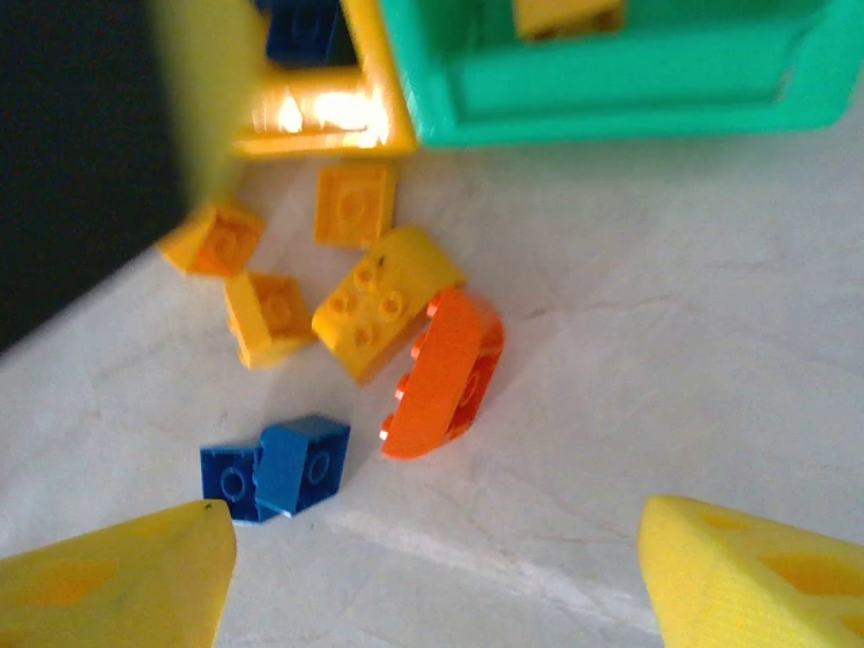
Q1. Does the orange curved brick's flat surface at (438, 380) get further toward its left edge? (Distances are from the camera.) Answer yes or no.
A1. Yes.

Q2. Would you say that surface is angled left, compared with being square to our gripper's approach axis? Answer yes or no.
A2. Yes.

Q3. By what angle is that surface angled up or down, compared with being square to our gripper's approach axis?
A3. Up by 28 deg.

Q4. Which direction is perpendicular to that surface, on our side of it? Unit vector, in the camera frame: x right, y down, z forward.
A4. x=-0.39, y=-0.03, z=-0.92

